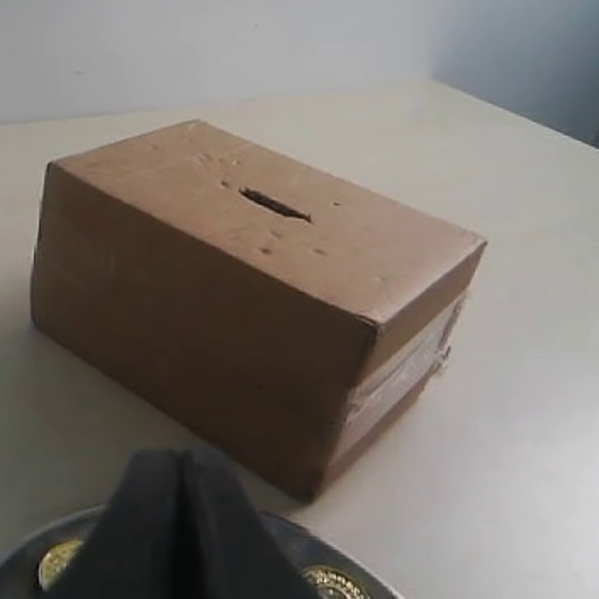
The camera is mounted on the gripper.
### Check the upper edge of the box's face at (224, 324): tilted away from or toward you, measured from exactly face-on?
toward

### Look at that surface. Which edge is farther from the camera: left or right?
left

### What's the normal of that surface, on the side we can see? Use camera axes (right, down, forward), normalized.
[-0.49, 0.33, -0.81]

